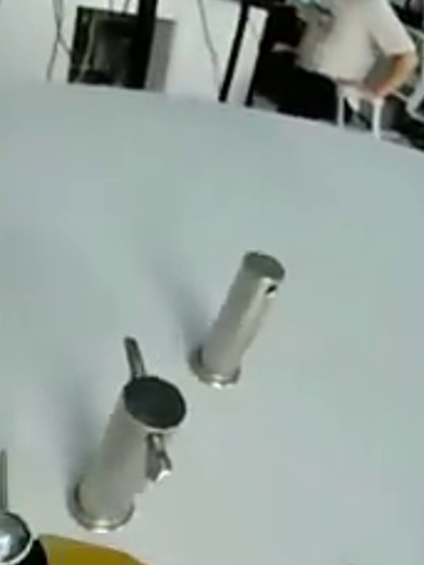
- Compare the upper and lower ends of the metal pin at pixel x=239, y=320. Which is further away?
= lower
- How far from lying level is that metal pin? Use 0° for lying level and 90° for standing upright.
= 90°
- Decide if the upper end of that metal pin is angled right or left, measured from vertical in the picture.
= right
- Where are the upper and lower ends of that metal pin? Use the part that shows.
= x=268, y=256 and x=207, y=383
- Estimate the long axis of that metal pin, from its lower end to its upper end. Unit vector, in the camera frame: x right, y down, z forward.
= (0.32, -0.77, -0.55)
